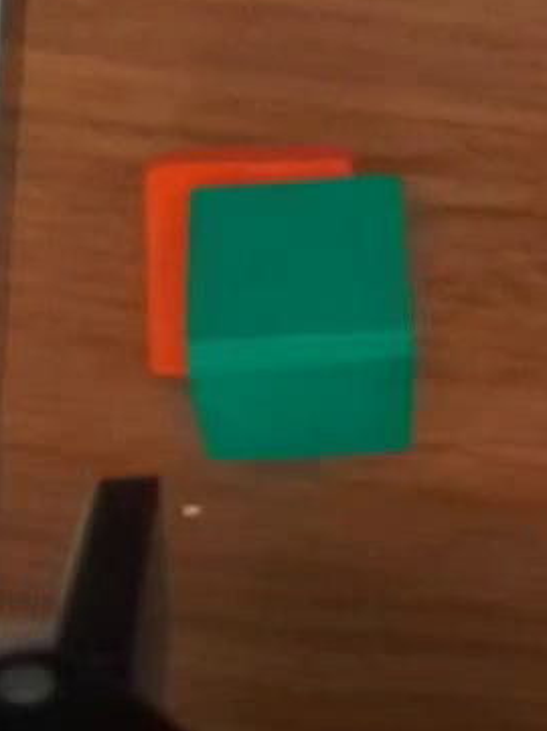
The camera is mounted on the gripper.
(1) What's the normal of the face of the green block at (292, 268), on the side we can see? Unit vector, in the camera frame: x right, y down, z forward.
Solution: x=-0.10, y=-0.46, z=-0.88
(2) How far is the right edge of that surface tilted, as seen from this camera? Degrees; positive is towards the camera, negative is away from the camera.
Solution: 6
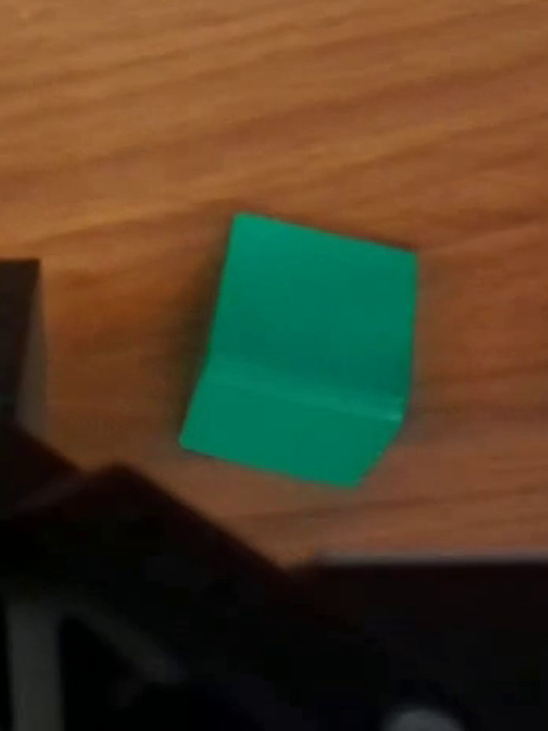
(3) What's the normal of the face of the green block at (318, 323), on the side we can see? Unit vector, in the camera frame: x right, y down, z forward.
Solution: x=0.13, y=-0.52, z=-0.84
